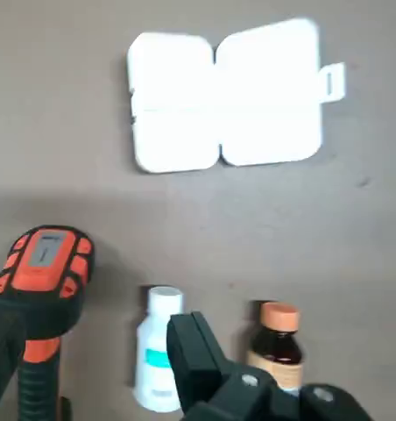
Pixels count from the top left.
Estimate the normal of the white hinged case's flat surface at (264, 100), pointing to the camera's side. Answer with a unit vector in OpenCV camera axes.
[-0.04, 0.14, -0.99]

